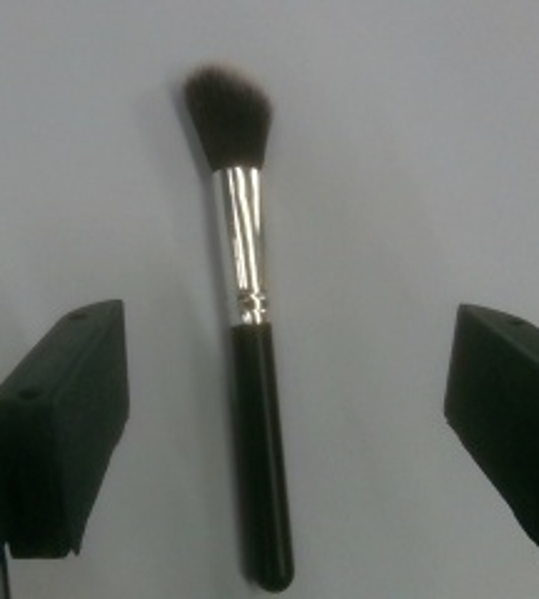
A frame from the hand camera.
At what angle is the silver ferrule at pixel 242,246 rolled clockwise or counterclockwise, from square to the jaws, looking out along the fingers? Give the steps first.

Ends: upper 233,167; lower 251,324
Axis, lower to upper (right, down, forward): (-0.11, -0.99, 0.06)
Fingers: (-0.06, -0.31, 0.95)
Result: Counterclockwise by 7 degrees

